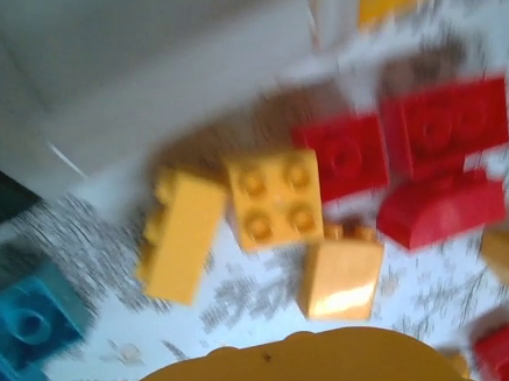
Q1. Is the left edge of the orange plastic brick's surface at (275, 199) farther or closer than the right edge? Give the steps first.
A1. Normal (right, down, forward): (0.18, 0.16, -0.97)
Result: closer

